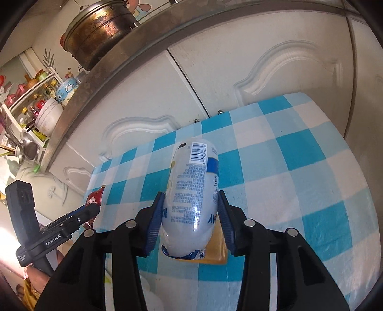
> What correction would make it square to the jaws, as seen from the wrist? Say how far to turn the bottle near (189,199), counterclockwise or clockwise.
turn it 9° counterclockwise
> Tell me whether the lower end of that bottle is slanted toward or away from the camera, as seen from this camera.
toward the camera
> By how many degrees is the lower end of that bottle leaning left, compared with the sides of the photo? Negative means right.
7
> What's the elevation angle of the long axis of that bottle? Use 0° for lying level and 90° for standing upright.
7°
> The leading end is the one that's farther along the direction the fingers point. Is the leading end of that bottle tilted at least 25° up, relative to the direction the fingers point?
yes
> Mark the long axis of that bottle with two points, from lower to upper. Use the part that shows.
(182,258) and (197,138)
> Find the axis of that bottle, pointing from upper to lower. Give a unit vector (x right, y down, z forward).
(-0.11, 0.86, -0.49)
